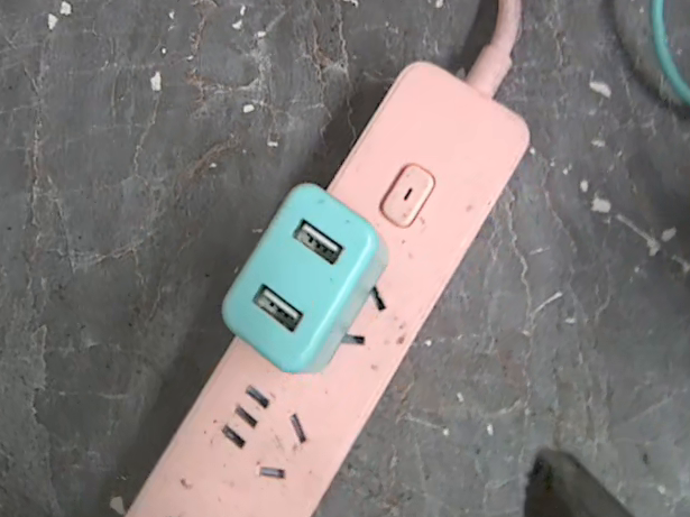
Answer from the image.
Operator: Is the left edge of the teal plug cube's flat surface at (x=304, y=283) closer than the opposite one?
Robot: No
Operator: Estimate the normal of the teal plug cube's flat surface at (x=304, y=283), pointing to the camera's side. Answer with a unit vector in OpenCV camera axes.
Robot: (-0.09, -0.06, -0.99)
